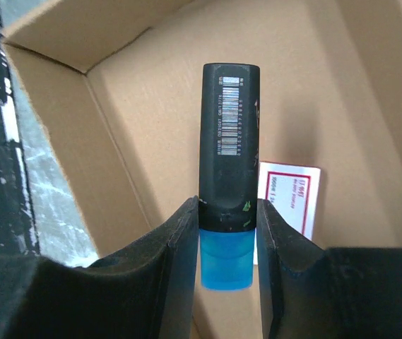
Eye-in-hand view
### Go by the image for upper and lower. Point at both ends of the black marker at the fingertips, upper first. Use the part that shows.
230,63 and 227,289

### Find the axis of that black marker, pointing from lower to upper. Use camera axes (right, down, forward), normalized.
[0.00, -1.00, -0.09]

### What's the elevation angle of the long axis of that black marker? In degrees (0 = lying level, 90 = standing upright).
1 degree

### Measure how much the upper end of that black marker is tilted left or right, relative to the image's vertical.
right by 1 degree

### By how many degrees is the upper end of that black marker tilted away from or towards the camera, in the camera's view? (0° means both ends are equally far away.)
towards by 7 degrees

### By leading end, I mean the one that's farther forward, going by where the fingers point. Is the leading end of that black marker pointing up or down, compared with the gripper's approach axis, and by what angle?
up by 45 degrees

